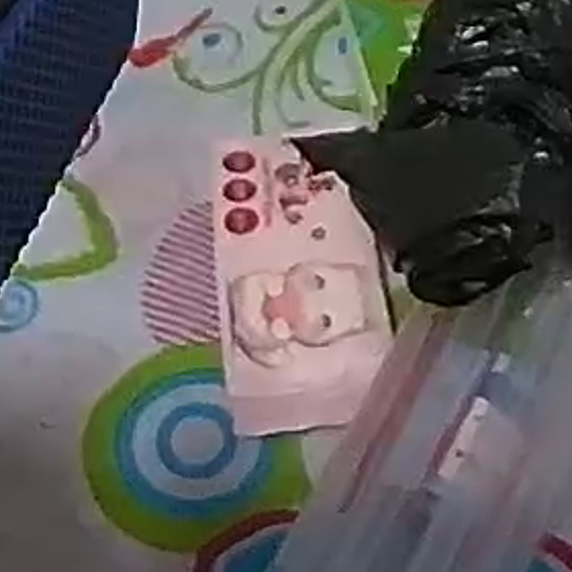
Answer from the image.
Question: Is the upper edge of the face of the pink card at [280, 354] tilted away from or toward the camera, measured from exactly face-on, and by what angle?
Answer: away by 27 degrees

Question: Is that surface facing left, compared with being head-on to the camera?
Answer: yes

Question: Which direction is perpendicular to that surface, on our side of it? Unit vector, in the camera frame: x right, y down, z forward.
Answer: x=-0.19, y=-0.49, z=-0.85

